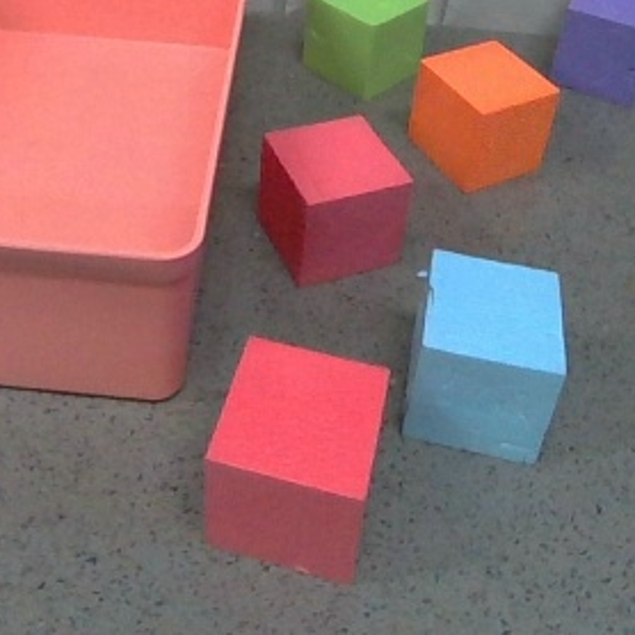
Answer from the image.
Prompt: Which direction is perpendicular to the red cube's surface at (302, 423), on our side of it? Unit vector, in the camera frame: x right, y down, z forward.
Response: (0.08, -0.63, -0.77)

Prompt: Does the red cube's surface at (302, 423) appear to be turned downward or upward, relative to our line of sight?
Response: upward

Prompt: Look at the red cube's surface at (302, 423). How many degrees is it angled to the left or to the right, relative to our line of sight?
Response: 5 degrees to the right

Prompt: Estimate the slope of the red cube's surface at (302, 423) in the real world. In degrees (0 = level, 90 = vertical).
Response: 3 degrees

